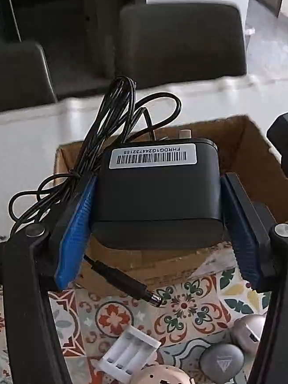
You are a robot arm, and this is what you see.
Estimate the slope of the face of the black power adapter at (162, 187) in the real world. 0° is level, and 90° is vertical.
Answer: 8 deg.
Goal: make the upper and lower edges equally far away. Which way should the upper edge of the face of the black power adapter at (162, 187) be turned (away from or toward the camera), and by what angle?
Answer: Turn it 26 deg toward the camera.
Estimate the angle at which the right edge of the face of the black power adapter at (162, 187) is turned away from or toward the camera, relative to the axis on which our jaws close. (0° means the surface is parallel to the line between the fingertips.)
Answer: 6 deg toward.
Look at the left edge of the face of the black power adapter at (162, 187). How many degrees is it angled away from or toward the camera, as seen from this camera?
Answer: 5 deg away.
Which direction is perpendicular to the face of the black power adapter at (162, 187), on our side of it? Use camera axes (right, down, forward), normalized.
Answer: x=-0.14, y=-0.42, z=-0.90
